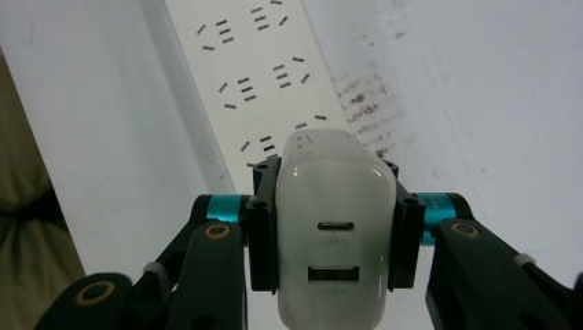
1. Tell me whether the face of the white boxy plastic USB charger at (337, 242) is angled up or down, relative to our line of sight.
down
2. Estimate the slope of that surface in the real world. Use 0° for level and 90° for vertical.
14 deg
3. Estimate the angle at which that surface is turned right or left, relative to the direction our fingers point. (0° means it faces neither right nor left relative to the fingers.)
0 deg
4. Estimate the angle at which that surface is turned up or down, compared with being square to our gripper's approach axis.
up by 6 deg
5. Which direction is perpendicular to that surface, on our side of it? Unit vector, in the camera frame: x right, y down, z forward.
x=0.01, y=0.21, z=-0.98
